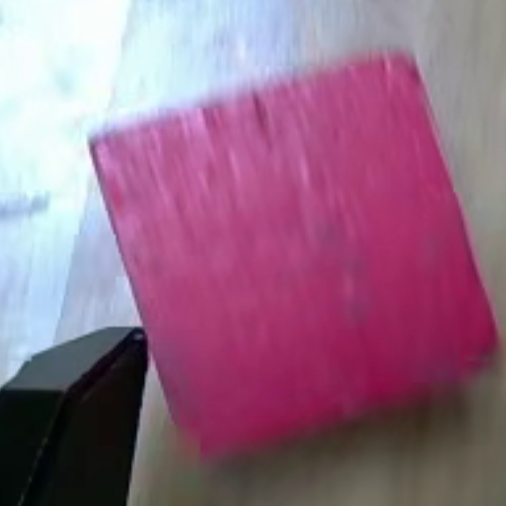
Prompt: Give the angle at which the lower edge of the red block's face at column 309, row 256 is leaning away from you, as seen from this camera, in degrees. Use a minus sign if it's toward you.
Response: -3

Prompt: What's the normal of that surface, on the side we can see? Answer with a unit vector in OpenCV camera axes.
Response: x=-0.04, y=-0.06, z=-1.00

